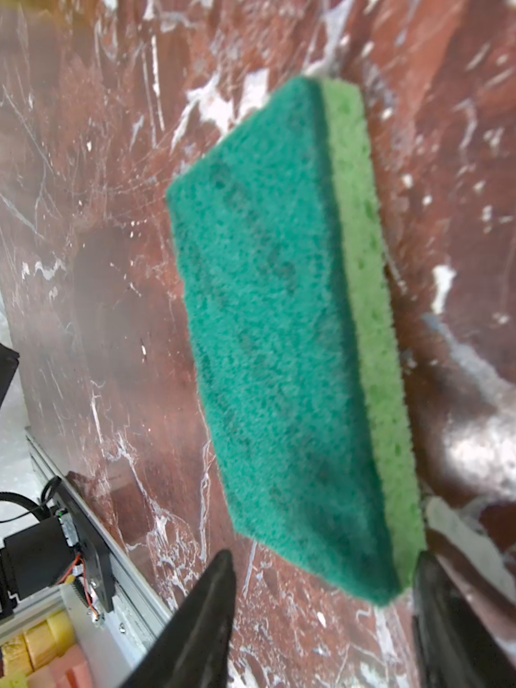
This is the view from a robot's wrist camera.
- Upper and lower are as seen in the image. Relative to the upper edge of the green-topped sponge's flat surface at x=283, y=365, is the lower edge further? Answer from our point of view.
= yes
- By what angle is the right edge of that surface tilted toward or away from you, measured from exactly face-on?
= toward by 50°
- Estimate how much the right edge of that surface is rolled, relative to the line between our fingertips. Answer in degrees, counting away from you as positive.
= -45
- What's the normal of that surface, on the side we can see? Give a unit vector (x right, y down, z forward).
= (-0.79, 0.18, -0.58)
